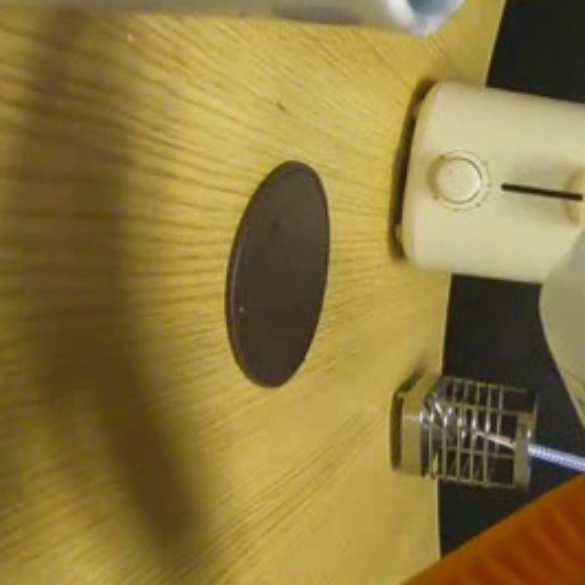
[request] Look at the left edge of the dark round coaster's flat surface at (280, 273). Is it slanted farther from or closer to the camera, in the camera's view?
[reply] closer
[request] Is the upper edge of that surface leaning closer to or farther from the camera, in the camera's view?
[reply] closer
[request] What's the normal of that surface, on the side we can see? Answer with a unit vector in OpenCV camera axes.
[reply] x=0.89, y=0.18, z=-0.42
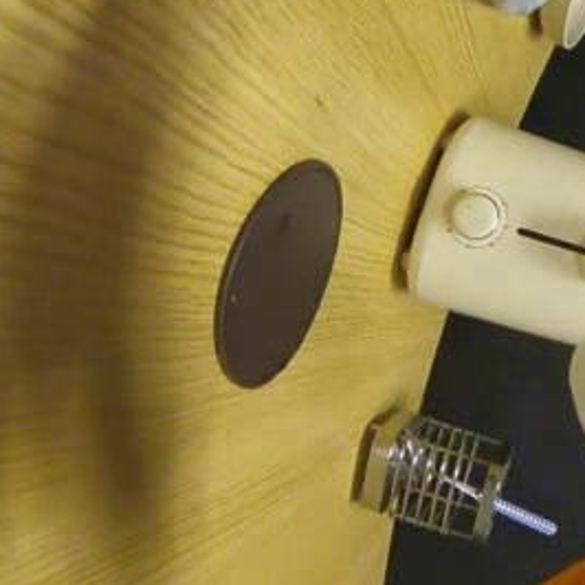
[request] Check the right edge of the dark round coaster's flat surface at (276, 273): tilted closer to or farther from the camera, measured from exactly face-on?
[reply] farther
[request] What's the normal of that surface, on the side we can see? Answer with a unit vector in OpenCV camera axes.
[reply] x=0.84, y=0.32, z=-0.43
